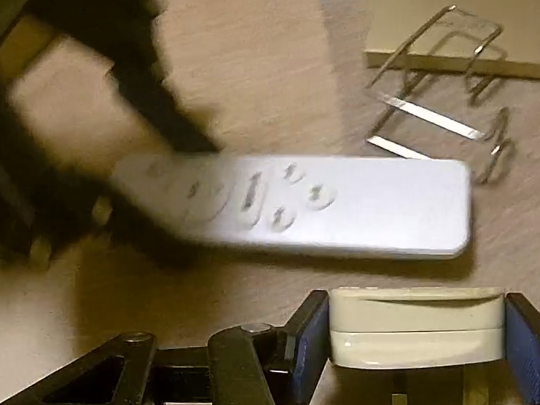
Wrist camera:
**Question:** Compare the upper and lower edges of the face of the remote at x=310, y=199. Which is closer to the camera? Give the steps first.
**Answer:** Normal (right, down, forward): x=-0.31, y=-0.48, z=-0.82
Result: the lower edge

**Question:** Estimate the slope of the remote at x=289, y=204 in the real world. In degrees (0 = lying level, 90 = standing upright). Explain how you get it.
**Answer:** Ends: right x=471, y=219; left x=109, y=186
Axis, left to right (right, down, forward): x=0.92, y=0.08, z=-0.39
Up: x=-0.21, y=-0.54, z=-0.81
Result: 5 deg

